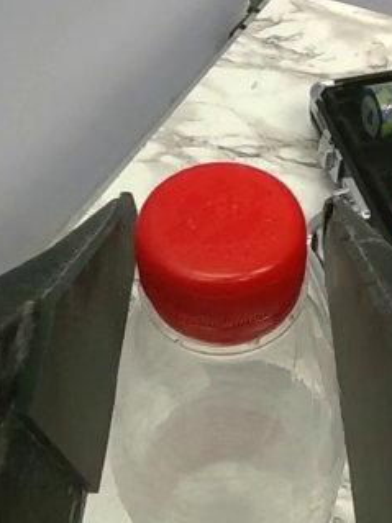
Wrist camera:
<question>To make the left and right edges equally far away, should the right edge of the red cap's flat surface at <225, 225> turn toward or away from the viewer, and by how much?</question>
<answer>Turn it away from the viewer by 3 degrees</answer>
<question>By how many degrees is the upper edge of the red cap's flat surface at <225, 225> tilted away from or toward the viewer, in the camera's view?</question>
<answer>Away from the viewer by 45 degrees</answer>
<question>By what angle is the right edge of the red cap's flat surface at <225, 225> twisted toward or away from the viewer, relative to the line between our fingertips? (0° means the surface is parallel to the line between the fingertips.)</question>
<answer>0 degrees</answer>
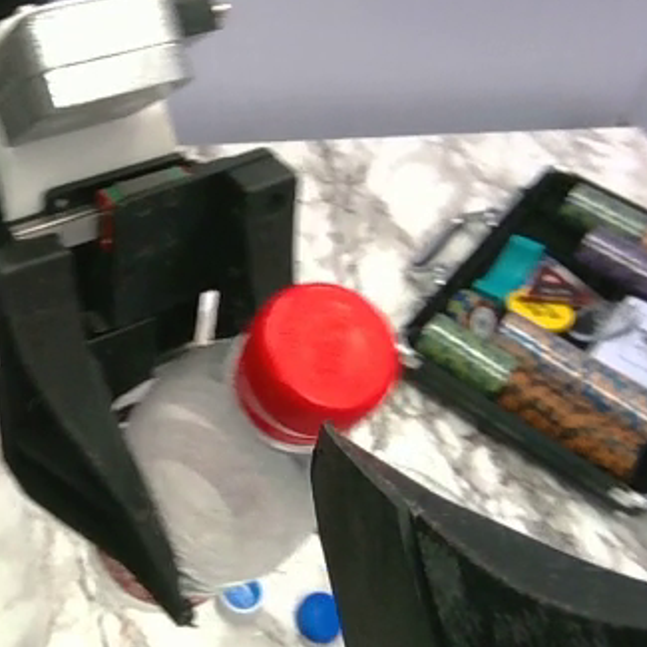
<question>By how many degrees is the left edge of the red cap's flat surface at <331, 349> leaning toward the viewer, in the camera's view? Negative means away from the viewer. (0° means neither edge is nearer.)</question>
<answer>23</answer>
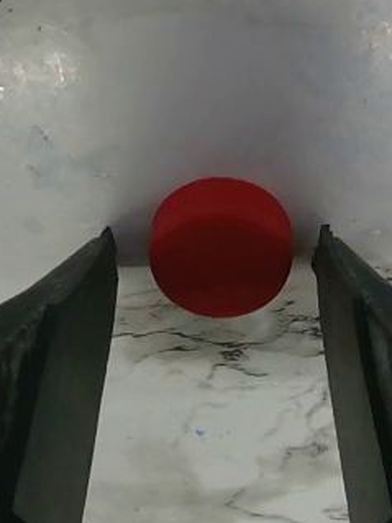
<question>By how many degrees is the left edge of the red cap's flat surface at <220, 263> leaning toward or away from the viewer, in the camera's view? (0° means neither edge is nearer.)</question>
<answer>Away from the viewer by 1 degree</answer>
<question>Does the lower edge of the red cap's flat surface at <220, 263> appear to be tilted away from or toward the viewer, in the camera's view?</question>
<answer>Away from the viewer</answer>
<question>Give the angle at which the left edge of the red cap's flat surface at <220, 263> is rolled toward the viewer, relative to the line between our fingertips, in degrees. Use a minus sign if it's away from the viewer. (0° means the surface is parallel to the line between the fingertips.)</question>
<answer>0</answer>
